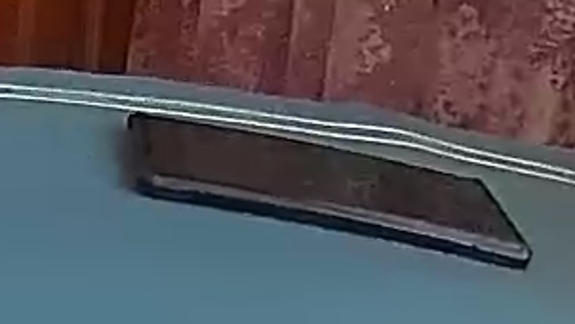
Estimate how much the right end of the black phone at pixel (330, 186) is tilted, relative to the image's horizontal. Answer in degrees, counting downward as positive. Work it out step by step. Ends: right (533, 234); left (123, 149)
Result: 12
